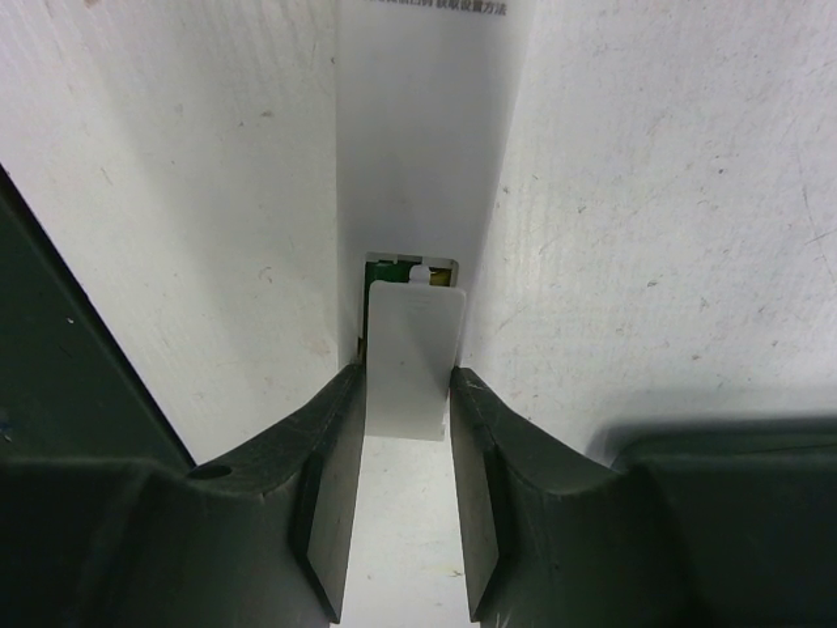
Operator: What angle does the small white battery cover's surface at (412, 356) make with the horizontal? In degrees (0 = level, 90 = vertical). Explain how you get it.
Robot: Normal (right, down, forward): [0.01, 0.60, -0.80]
Up: [0.00, 0.66, -0.75]
Result: 4 deg
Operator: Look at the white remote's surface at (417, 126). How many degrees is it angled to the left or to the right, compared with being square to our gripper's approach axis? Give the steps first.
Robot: Normal (right, down, forward): [0.00, 0.66, -0.75]
Fingers: [0.00, -0.76, 0.64]
Result: 0 deg
